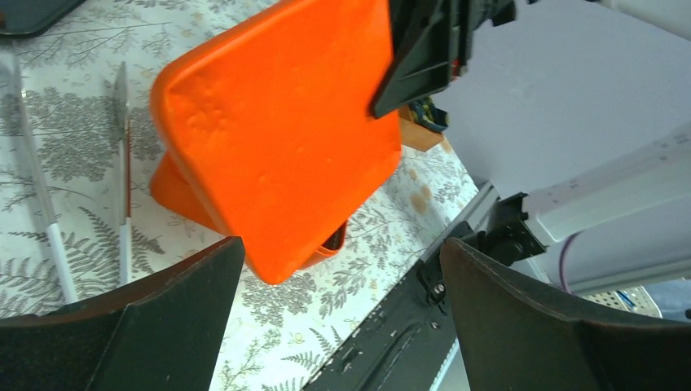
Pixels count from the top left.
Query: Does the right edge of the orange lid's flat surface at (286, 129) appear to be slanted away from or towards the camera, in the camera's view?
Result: away
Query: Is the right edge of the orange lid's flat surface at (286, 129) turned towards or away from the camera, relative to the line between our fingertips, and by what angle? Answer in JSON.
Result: {"direction": "away", "degrees": 48}
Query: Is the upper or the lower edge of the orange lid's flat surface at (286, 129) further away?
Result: lower
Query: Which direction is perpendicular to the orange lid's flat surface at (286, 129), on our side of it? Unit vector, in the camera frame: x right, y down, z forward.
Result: x=0.74, y=0.36, z=-0.57
